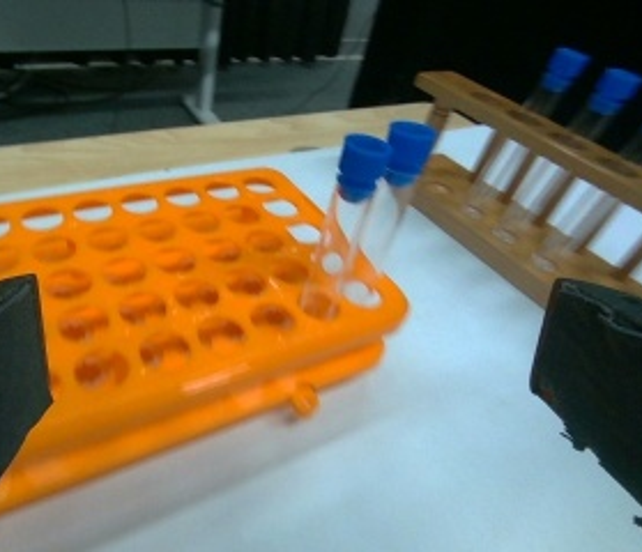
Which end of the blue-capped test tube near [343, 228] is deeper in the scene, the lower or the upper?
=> The lower end
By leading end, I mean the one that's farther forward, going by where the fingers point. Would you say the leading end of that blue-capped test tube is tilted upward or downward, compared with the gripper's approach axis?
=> Downward
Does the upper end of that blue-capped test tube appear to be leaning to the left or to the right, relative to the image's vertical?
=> To the right
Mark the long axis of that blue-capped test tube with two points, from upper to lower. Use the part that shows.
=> [370, 136] and [316, 317]
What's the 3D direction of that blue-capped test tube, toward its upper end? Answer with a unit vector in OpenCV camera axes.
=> (0.21, -0.76, -0.62)
